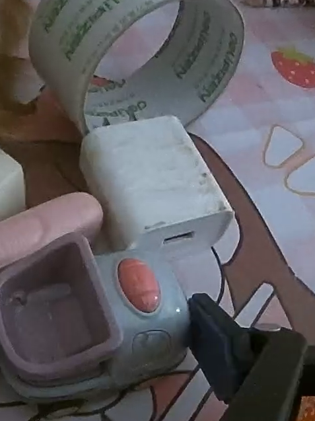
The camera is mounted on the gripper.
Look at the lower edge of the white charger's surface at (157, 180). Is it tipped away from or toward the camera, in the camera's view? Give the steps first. Normal (right, down, forward): (0.21, -0.55, -0.81)
Result: Toward
